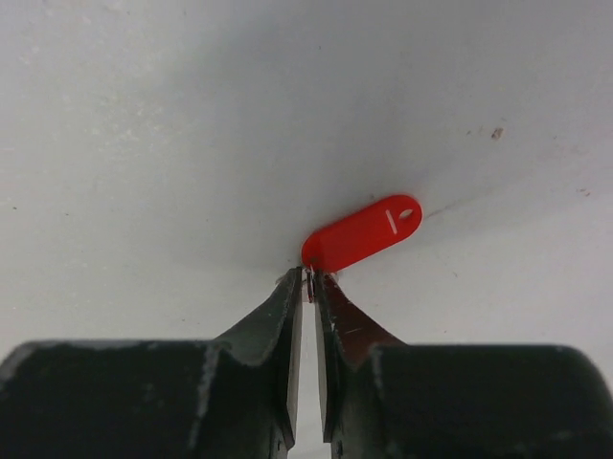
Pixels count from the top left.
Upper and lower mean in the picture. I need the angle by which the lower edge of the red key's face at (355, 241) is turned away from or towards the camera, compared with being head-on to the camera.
34° away
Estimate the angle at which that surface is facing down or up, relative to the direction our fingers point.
19° up
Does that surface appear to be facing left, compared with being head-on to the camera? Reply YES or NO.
NO
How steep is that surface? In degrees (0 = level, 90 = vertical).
12°
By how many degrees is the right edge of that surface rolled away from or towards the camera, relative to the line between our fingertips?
6° away
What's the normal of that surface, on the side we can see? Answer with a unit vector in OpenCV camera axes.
x=0.10, y=0.53, z=-0.85
